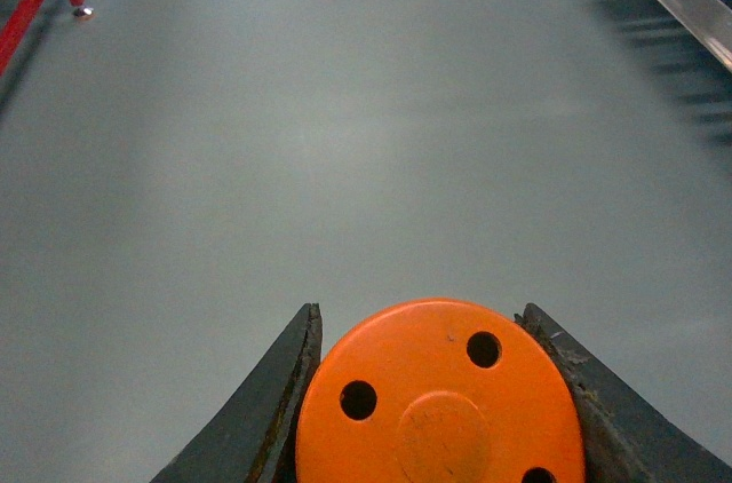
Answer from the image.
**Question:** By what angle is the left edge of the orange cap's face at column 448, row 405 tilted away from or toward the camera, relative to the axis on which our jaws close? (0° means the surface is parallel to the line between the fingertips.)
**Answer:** toward by 2 degrees

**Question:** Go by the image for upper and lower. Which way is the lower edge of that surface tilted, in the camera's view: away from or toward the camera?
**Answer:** toward

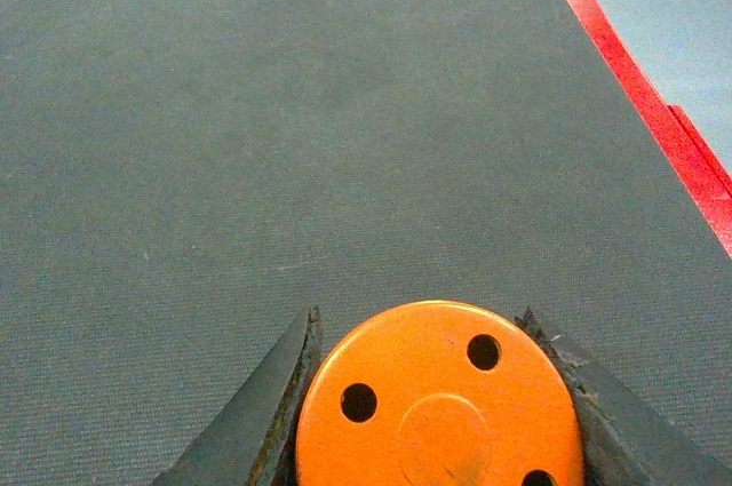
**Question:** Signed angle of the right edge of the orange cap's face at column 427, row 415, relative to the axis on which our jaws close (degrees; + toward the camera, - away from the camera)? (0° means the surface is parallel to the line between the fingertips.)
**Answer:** 4

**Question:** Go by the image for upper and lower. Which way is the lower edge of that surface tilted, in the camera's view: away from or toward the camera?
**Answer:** toward

